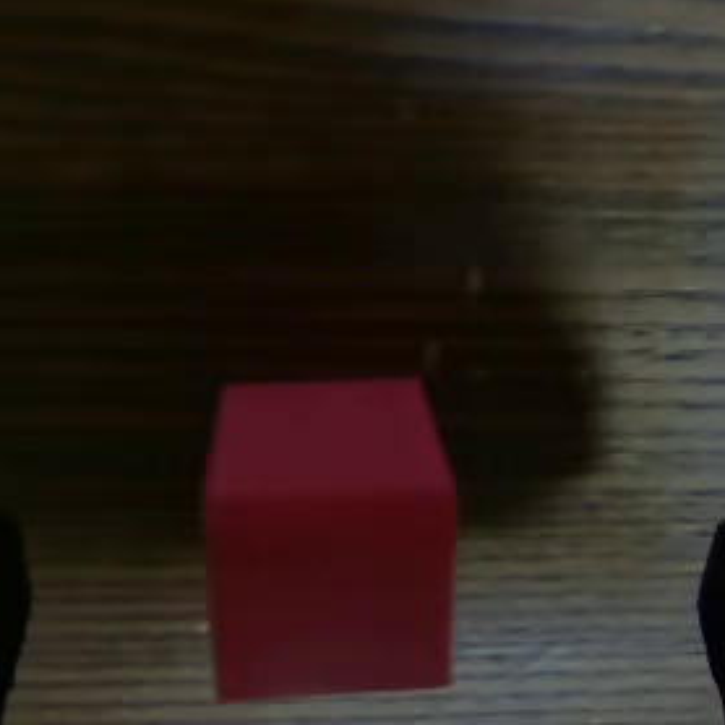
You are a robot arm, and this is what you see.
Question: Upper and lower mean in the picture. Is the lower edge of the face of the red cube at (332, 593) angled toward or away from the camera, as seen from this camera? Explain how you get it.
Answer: Normal (right, down, forward): (0.06, 0.29, -0.95)
Result: away from the camera

